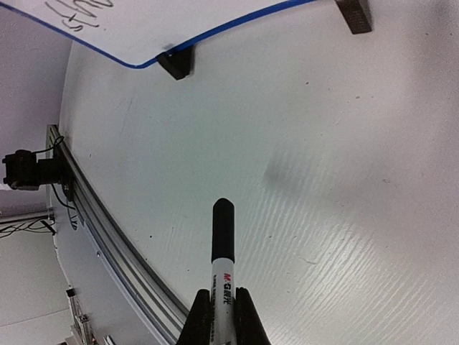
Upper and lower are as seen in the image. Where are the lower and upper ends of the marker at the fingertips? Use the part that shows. [222, 344] and [224, 198]
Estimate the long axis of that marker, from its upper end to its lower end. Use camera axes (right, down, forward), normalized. (0.01, 0.48, -0.88)
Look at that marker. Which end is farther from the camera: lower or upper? The upper end
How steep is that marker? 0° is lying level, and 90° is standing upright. 45 deg
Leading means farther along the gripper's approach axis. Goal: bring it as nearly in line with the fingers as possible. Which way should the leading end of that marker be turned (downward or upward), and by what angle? Turn it 3 deg downward
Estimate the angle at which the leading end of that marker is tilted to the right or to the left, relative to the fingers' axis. 1 deg to the right
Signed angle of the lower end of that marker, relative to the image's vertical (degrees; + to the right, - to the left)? -1
